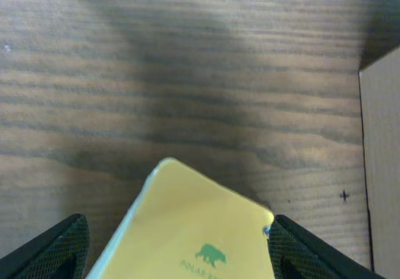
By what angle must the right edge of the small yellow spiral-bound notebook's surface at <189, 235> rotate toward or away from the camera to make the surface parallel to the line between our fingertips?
Turn it toward the camera by 7 deg.

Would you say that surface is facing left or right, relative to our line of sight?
Right.

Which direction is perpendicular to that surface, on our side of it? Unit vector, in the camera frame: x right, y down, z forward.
x=0.20, y=-0.26, z=-0.94

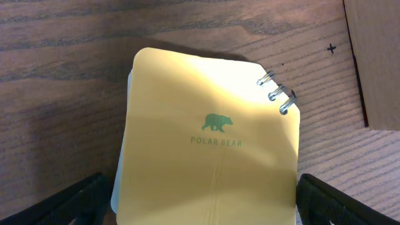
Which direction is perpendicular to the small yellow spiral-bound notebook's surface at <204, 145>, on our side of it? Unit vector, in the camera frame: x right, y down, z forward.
x=0.16, y=-0.10, z=-0.98

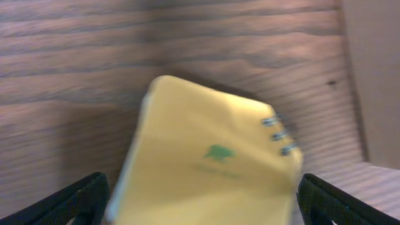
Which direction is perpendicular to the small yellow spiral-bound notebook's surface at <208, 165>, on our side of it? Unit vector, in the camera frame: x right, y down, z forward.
x=0.04, y=-0.14, z=-0.99

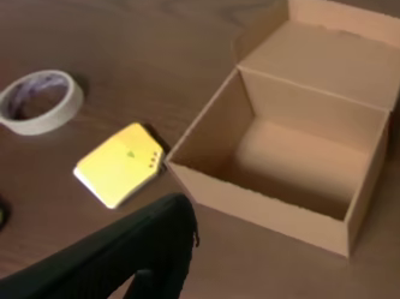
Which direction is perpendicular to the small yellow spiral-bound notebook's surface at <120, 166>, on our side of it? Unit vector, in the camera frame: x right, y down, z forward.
x=-0.32, y=-0.45, z=-0.83

